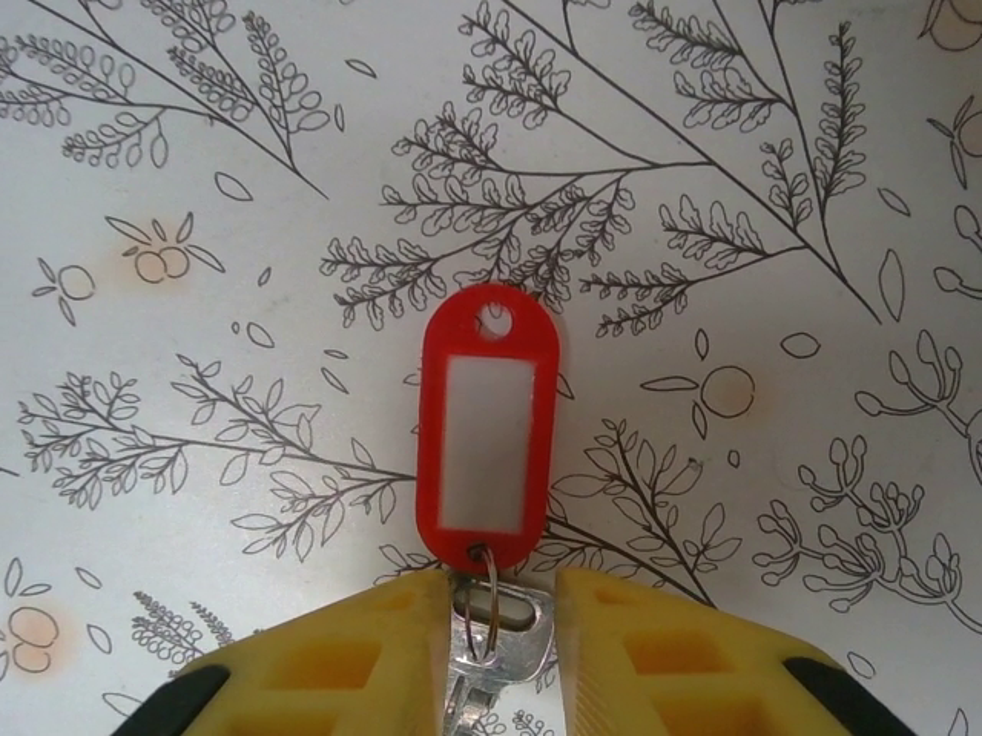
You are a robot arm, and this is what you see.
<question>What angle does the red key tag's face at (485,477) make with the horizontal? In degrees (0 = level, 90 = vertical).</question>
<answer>5°</answer>
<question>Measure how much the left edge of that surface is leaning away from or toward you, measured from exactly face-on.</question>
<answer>3° away</answer>
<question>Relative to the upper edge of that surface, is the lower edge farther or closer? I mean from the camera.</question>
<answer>farther</answer>
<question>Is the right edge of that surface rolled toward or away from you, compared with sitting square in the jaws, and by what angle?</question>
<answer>2° toward</answer>
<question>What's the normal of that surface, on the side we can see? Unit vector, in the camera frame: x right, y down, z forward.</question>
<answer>[-0.03, 0.09, -1.00]</answer>
